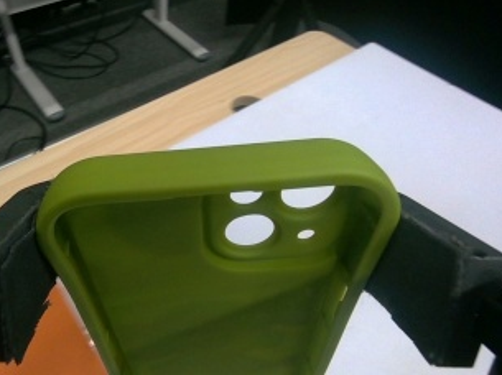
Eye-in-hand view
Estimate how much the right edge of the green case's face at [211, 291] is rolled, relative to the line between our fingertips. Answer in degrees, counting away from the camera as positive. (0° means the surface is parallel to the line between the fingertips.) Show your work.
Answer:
Normal (right, down, forward): x=0.21, y=0.59, z=-0.78
Line between the fingertips: x=0.98, y=0.00, z=0.21
Result: 3
